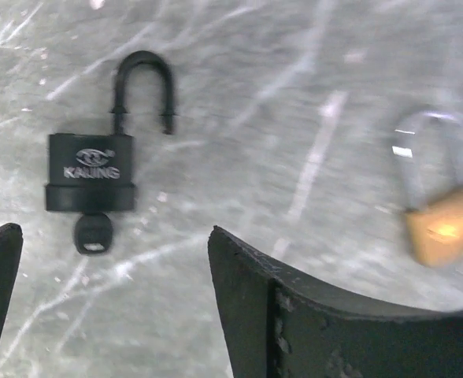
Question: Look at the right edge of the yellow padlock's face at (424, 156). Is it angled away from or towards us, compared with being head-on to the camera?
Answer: away from us

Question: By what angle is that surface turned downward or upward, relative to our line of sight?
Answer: downward by 10°

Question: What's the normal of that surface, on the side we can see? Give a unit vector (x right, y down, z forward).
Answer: [0.37, 0.19, -0.91]

